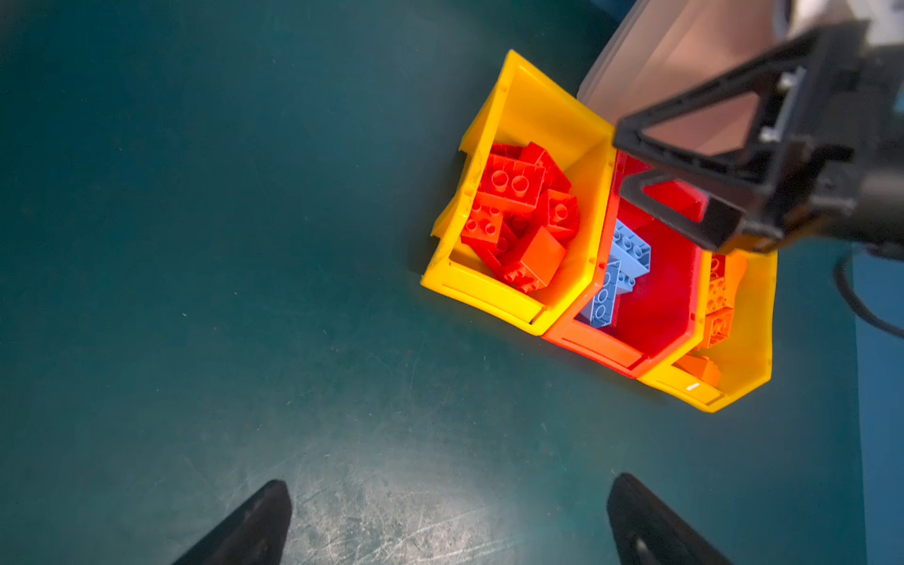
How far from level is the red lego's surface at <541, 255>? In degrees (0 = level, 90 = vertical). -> 9 degrees
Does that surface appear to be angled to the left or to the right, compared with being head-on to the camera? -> To the right
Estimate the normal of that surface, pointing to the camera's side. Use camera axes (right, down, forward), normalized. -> x=0.40, y=-0.03, z=-0.92
